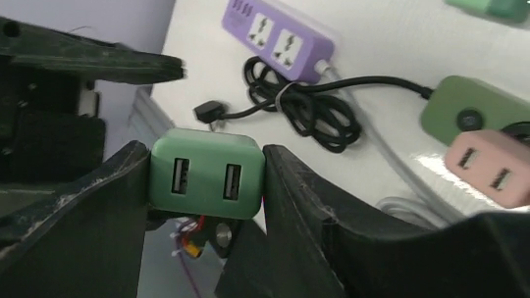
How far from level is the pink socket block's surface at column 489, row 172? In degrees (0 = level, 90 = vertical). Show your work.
Normal (right, down, forward): (-0.75, 0.03, -0.66)
Up: (-0.75, 0.00, -0.66)
Result: 1 degree
